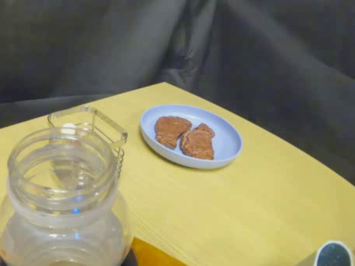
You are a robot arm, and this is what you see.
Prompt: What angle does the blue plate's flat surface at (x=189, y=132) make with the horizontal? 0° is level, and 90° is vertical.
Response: 1°

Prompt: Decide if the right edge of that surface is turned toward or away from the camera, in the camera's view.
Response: away

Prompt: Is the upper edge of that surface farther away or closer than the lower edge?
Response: farther away

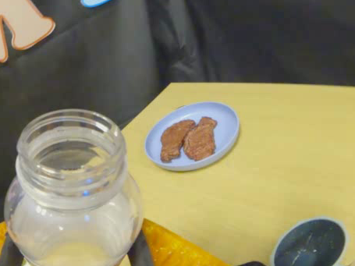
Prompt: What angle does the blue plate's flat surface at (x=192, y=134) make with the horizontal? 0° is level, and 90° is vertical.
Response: 3°

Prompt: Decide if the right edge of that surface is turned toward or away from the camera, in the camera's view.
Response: toward

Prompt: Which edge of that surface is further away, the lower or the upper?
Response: upper

